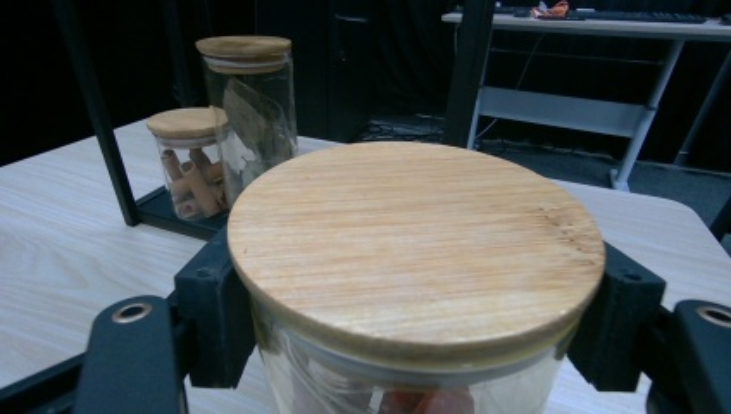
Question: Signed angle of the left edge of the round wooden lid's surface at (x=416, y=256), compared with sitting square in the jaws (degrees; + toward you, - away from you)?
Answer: 1

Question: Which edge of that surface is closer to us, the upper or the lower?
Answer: the lower edge

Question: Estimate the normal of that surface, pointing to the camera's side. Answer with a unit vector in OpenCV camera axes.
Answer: [0.02, -0.84, -0.55]

